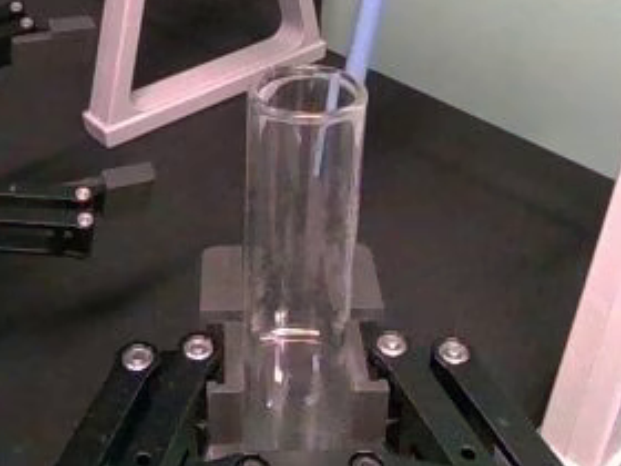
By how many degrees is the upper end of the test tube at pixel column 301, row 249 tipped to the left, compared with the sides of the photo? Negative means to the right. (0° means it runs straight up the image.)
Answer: -2
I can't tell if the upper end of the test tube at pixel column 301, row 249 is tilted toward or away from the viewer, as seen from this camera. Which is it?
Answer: toward
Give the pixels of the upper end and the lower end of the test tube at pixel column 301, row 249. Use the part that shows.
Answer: column 308, row 65 and column 294, row 455
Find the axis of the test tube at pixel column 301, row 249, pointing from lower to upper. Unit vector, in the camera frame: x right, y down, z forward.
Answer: (0.04, -0.88, -0.47)
